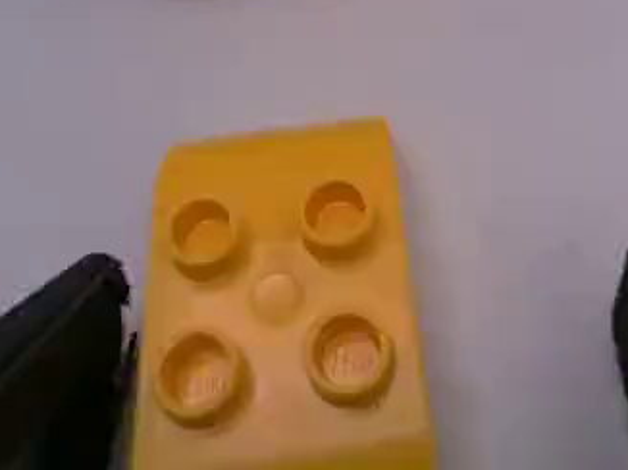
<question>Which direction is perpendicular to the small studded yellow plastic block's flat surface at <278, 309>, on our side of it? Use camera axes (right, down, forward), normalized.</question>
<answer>(-0.13, -0.41, -0.90)</answer>
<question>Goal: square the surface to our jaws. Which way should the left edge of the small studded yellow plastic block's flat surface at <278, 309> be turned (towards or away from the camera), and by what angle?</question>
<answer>turn it towards the camera by 3 degrees</answer>
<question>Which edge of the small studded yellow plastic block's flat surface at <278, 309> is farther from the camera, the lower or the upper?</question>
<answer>the upper edge</answer>
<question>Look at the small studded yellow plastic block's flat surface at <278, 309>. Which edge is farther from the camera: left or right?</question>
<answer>the left edge</answer>
